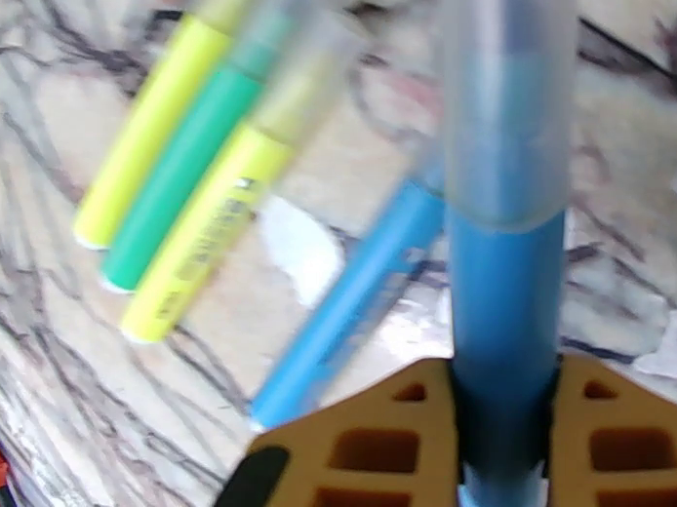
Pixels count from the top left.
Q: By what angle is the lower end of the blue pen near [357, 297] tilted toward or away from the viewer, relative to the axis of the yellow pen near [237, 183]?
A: 0°
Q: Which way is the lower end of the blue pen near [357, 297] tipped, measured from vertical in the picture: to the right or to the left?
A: Left
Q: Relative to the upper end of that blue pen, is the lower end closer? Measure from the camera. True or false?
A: False
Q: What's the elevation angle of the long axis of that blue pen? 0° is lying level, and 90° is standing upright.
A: 1°
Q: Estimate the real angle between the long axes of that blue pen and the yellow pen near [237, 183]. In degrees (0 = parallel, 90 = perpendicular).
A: 6°
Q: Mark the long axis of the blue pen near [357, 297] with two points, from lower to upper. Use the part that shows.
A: [262, 431] and [453, 156]
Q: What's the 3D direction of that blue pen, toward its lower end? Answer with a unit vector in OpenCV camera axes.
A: (-0.48, 0.73, 0.48)
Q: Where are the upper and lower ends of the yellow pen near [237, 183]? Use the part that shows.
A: [353, 24] and [132, 340]
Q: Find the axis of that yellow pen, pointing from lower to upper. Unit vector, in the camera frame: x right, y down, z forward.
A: (0.56, -0.67, -0.49)
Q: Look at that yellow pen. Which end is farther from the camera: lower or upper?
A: Lower
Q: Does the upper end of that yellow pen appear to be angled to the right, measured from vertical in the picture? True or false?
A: True
